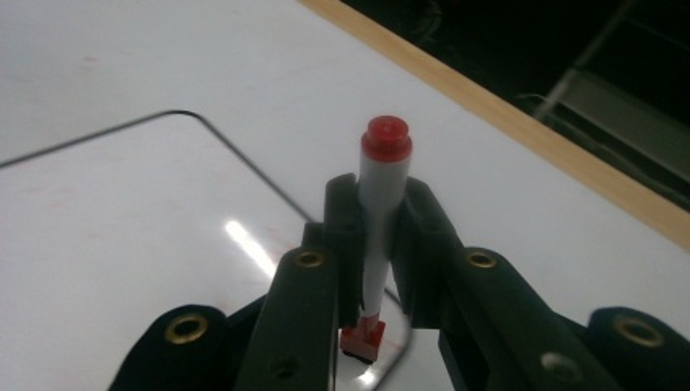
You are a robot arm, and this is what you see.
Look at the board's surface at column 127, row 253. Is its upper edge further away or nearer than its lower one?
further away
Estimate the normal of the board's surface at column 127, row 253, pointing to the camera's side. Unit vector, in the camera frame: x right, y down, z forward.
(0.22, -0.65, -0.73)
